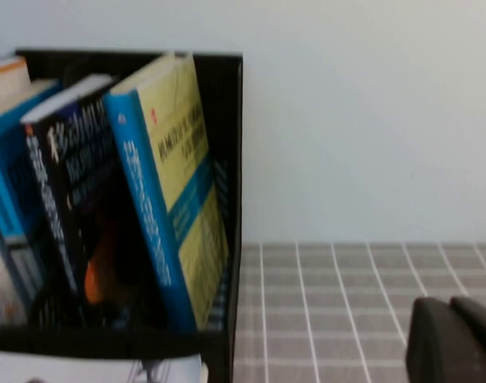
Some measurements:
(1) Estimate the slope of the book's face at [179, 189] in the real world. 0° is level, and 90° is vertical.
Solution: 81°
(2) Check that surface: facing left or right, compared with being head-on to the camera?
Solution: right
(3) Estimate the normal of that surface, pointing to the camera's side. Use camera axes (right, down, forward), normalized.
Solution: [0.98, -0.07, -0.20]
